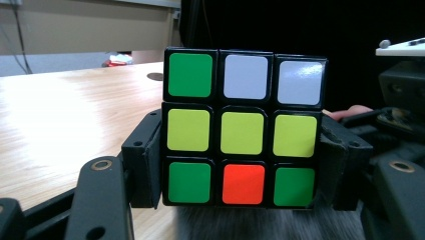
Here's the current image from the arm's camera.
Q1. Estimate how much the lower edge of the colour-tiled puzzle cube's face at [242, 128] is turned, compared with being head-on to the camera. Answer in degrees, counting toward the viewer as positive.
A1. -9

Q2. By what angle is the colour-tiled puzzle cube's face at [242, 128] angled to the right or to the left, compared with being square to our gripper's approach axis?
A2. left by 1°

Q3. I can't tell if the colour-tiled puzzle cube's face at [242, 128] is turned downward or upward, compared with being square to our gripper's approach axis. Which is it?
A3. up

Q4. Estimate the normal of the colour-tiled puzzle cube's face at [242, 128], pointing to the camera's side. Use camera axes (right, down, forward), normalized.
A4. (-0.02, 0.11, -0.99)

